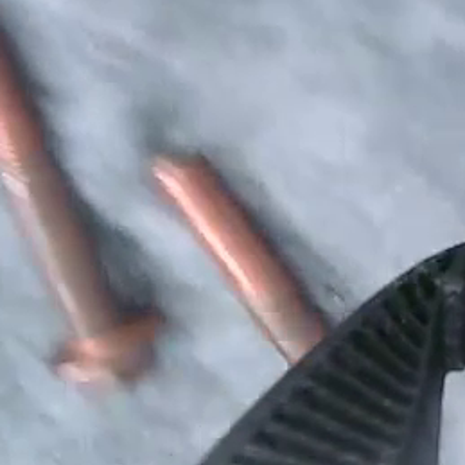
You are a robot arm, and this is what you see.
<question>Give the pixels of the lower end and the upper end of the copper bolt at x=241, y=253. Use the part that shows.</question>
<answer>x=311, y=351 and x=169, y=152</answer>
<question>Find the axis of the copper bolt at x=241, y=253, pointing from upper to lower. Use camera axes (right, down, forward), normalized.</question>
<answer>x=0.53, y=0.80, z=0.26</answer>
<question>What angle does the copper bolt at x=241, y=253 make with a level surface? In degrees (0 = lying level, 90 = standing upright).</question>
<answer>2 degrees.</answer>
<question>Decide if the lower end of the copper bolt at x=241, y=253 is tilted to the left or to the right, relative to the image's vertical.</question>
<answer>To the right.</answer>
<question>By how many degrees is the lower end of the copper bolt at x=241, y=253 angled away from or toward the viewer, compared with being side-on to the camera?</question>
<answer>Away from the viewer by 17 degrees.</answer>
